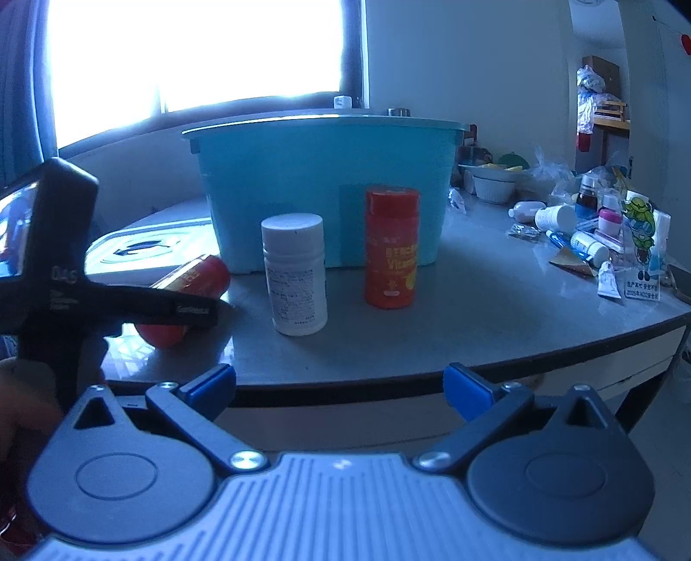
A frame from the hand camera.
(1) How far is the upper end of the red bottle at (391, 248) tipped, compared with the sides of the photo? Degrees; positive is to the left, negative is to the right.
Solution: -1
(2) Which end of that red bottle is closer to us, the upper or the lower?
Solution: upper
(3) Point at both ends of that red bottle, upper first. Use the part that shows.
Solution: (391, 188) and (389, 309)
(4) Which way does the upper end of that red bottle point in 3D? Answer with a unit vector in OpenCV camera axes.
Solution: x=-0.03, y=-0.91, z=-0.41
